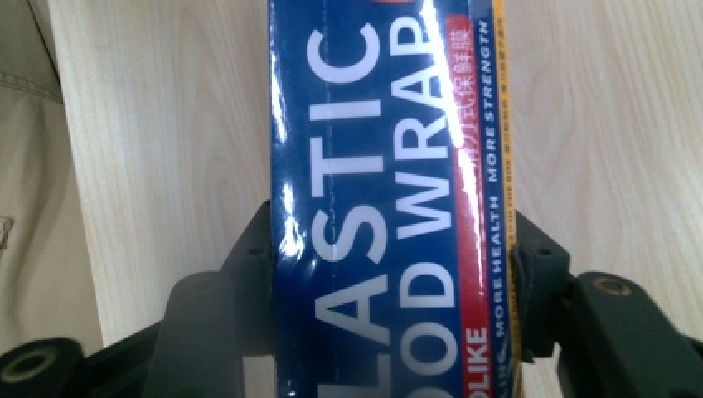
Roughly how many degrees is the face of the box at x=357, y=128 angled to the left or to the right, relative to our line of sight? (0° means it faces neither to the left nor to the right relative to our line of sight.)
1° left.
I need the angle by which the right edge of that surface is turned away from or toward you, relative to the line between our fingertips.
2° toward.
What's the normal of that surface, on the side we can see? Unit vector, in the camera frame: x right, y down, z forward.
(-0.03, 0.05, -1.00)
